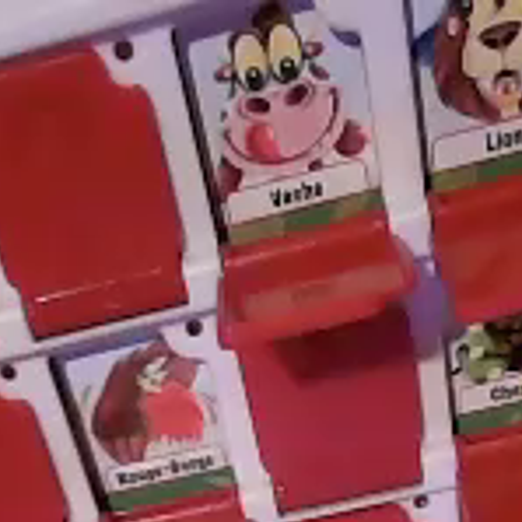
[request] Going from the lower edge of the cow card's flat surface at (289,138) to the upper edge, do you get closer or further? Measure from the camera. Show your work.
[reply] Normal (right, down, forward): (0.02, 0.34, -0.94)
Result: Closer.
